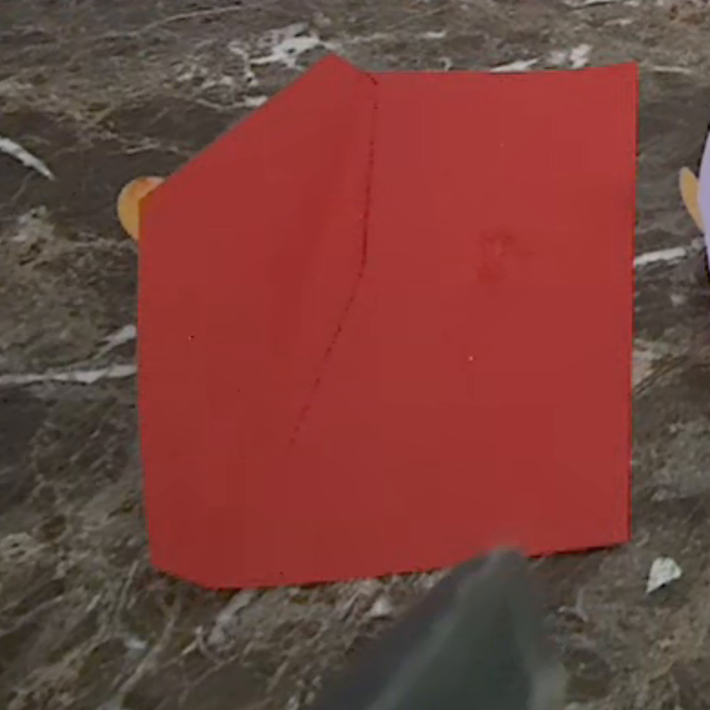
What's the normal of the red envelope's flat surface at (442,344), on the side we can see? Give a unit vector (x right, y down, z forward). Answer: (-0.11, -0.66, -0.74)
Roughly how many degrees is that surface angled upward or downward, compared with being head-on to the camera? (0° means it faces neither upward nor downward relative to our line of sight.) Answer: up by 42°
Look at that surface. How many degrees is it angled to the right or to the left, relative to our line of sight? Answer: left by 6°
